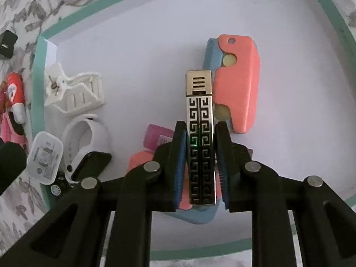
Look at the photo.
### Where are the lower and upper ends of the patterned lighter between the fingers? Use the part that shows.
(202, 205) and (198, 70)

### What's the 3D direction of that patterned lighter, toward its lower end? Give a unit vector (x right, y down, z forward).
x=0.01, y=1.00, z=0.03

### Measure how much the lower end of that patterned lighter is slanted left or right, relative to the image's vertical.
1° right

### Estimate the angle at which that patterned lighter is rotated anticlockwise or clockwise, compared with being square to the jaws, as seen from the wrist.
2° anticlockwise

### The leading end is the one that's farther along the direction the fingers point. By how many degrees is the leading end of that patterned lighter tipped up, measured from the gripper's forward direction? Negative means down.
60

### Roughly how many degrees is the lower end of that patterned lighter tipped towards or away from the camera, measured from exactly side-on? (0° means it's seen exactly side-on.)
3° away

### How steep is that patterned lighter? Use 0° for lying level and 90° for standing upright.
4°

